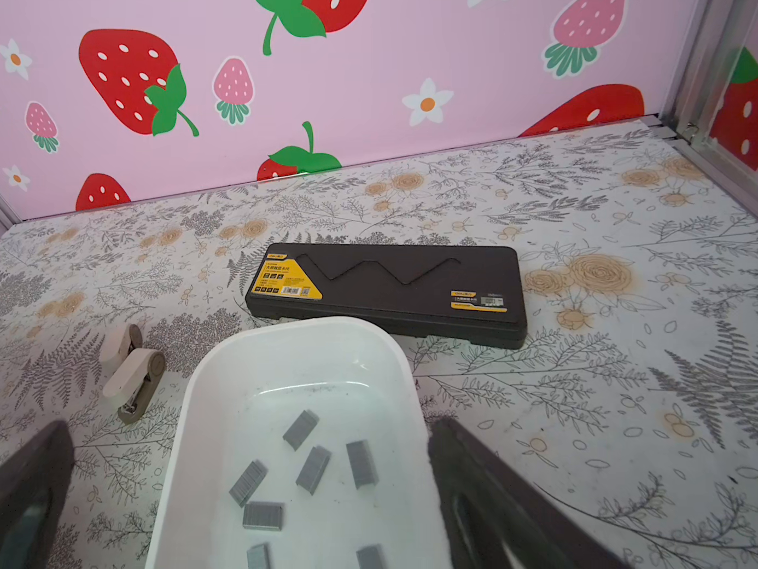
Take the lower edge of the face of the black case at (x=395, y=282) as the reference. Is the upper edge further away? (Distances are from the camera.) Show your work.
Normal (right, down, forward): [-0.11, -0.68, -0.72]
Result: Yes
